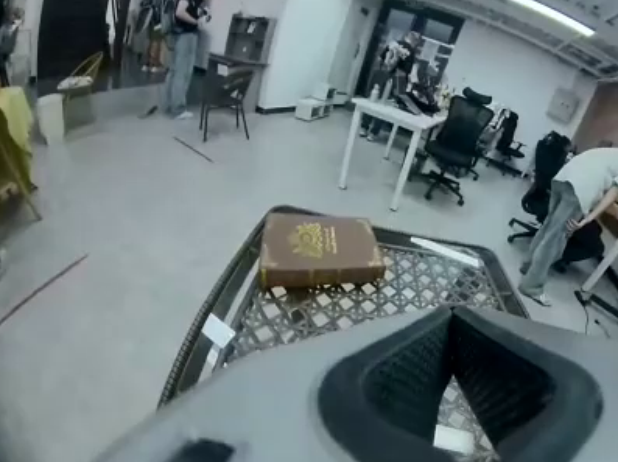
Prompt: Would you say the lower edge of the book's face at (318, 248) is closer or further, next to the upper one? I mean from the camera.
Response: Closer.

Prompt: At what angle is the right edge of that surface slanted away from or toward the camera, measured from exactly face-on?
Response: 6° away.

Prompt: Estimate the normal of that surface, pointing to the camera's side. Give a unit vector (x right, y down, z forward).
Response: x=0.07, y=-0.76, z=-0.65

